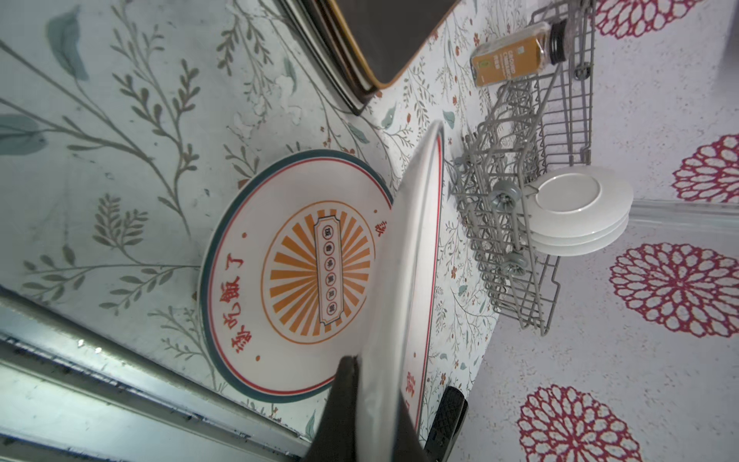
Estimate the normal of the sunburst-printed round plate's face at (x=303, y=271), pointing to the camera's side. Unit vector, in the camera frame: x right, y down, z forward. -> (0.71, 0.18, -0.68)
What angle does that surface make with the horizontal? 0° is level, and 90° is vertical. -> 2°.
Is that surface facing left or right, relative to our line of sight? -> Right.
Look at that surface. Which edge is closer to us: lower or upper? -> Upper.
